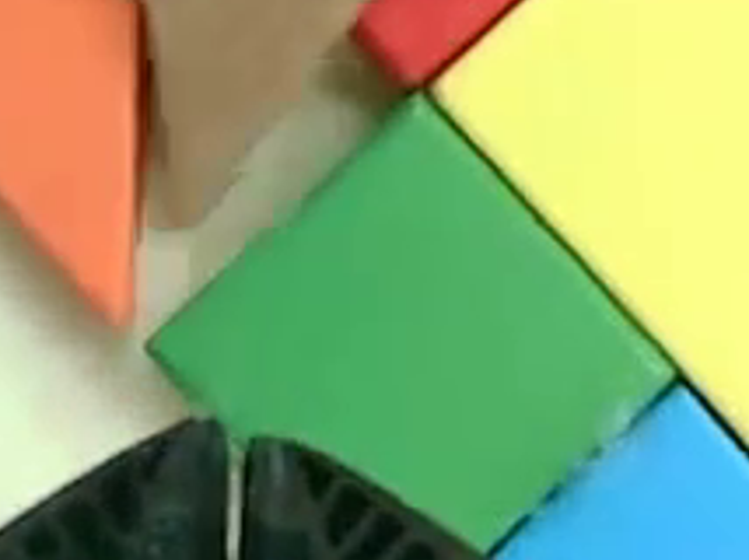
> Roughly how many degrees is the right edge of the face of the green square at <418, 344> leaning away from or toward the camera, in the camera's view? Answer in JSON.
{"direction": "none", "degrees": 0}
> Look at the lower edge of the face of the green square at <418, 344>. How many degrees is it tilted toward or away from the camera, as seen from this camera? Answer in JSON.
{"direction": "away", "degrees": 4}
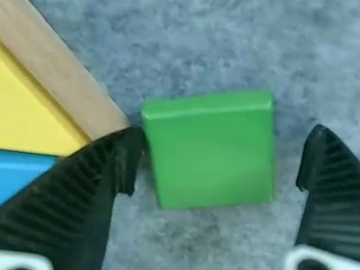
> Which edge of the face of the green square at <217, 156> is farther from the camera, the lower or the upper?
Lower
